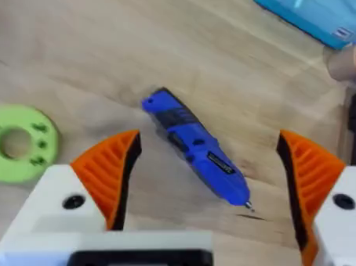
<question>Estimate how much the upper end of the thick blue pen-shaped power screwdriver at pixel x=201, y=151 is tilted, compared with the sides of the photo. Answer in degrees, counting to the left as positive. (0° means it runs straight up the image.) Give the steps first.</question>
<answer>Ends: upper x=153, y=92; lower x=251, y=212
Result: 39</answer>
